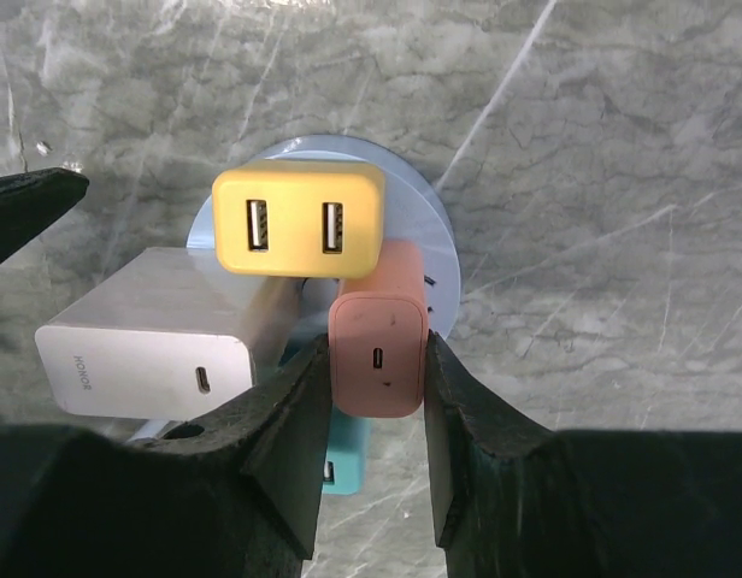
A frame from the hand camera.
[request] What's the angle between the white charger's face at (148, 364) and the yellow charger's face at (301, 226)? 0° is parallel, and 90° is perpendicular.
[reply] 2°
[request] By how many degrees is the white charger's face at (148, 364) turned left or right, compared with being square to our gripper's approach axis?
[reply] 0°
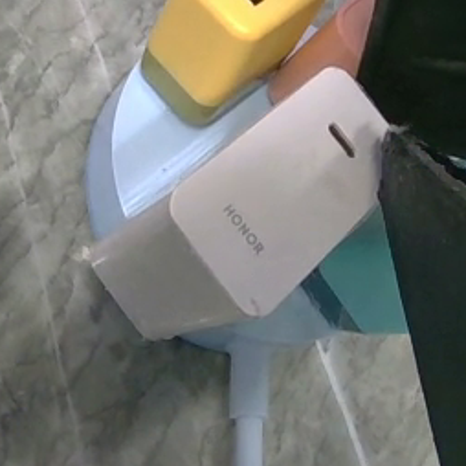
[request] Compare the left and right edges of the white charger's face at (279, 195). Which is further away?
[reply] the right edge
